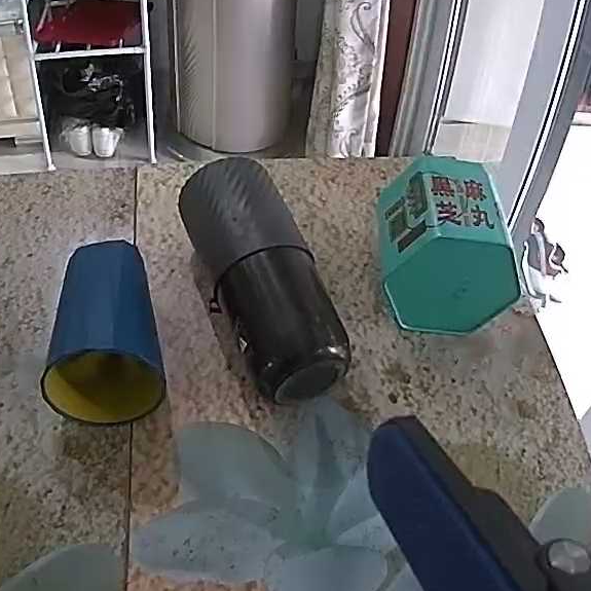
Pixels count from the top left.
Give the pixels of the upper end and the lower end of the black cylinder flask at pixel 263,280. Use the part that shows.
209,163 and 314,398
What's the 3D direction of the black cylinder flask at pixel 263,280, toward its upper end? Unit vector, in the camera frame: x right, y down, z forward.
(-0.38, -0.79, 0.48)
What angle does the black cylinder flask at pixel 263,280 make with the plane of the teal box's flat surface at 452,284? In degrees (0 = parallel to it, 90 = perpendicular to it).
64°
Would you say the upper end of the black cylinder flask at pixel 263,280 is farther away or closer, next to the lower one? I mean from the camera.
farther away
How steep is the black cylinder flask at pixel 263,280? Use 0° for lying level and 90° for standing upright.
7°
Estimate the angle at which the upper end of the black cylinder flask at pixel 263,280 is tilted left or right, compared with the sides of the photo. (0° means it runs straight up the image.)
left by 24°
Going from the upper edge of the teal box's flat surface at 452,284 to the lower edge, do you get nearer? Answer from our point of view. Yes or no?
no
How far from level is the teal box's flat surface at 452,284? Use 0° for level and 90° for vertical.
89°
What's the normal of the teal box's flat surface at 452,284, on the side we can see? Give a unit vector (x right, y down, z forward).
(-0.03, 0.74, -0.68)
